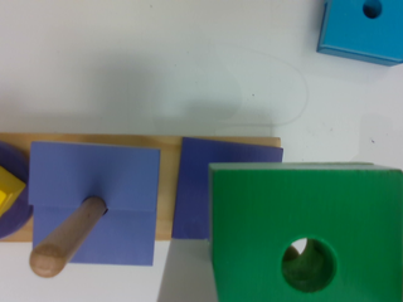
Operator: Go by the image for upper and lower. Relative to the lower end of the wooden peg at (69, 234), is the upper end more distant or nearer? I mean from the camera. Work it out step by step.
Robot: Ends: upper (101, 199); lower (35, 273)
Axis, lower to upper (right, down, forward): [-0.06, -0.10, 0.99]
Result: More distant
